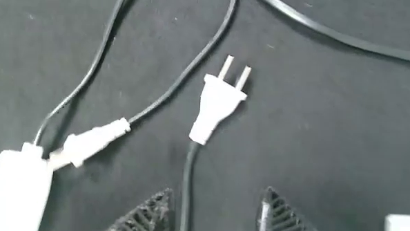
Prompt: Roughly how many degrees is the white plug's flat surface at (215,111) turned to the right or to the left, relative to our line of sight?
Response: to the left by 2°

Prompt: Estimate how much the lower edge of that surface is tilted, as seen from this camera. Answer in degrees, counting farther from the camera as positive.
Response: -9

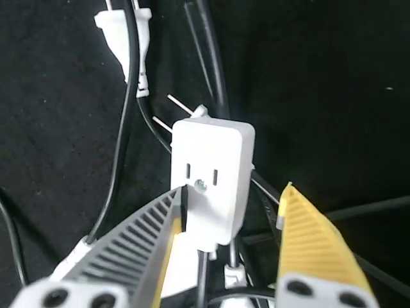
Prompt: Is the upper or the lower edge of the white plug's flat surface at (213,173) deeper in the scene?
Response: the lower edge

